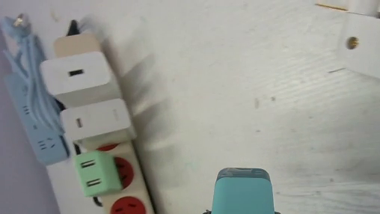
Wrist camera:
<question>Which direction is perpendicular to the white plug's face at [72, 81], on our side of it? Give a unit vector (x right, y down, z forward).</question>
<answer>(-0.02, -0.33, -0.94)</answer>
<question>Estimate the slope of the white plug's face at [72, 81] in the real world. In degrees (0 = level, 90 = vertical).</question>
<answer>56°</answer>
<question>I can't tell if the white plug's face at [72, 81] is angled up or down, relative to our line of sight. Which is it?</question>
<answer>up</answer>
